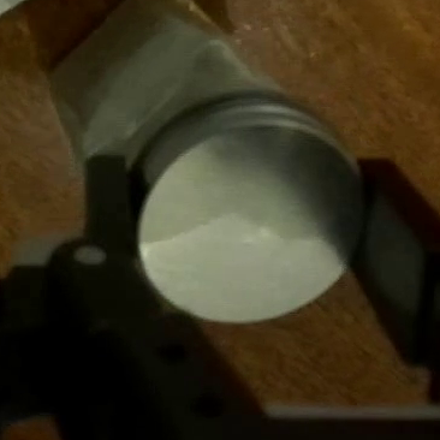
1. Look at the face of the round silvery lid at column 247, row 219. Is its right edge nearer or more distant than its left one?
more distant
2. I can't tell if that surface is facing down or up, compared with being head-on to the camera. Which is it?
down
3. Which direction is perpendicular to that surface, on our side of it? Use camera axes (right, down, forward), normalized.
x=0.23, y=0.48, z=-0.85
